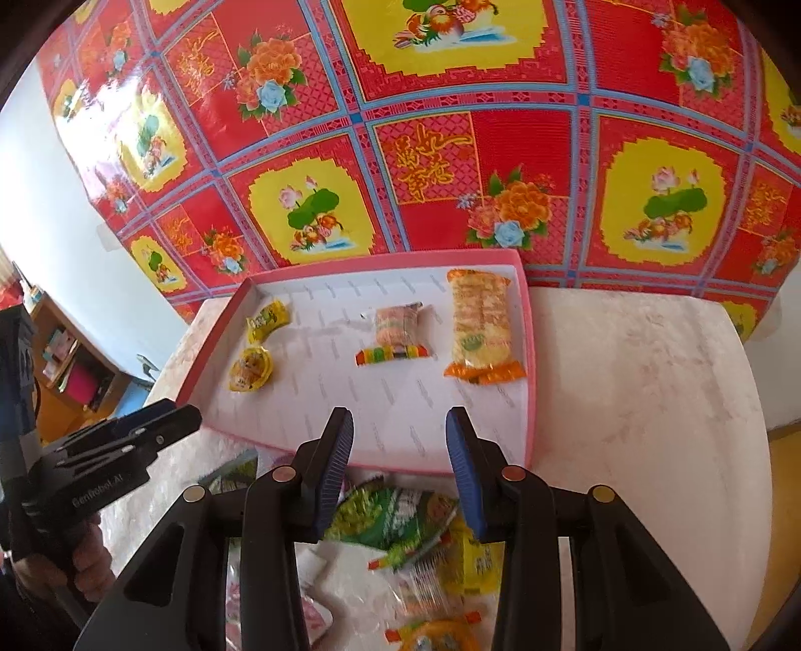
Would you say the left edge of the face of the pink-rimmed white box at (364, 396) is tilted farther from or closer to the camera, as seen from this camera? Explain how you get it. Normal (right, down, forward): [-0.25, -0.62, -0.74]
Result: Farther
